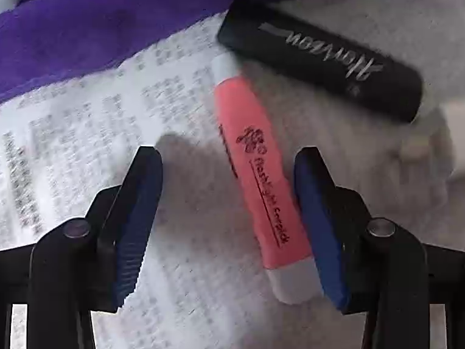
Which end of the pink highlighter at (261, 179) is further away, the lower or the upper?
The upper end.
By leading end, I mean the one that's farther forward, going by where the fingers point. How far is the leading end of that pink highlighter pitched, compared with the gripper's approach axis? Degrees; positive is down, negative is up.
-46
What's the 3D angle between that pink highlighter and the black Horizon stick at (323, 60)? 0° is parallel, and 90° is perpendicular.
48 deg.
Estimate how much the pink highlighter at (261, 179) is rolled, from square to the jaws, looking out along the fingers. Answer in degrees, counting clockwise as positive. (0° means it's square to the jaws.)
-21
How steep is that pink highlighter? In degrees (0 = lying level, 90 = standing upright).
4 deg.
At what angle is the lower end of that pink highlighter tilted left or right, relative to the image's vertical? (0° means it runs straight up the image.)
Right by 18 deg.
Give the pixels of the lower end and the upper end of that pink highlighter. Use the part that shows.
(301, 303) and (222, 54)
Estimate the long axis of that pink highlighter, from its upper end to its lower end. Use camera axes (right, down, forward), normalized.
(0.28, 0.94, -0.19)
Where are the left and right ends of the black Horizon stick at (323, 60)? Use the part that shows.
(225, 13) and (420, 108)
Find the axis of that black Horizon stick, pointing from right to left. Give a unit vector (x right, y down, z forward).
(-0.89, -0.45, 0.00)
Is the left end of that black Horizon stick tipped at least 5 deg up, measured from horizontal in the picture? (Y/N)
Y
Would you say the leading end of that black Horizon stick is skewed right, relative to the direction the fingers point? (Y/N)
N
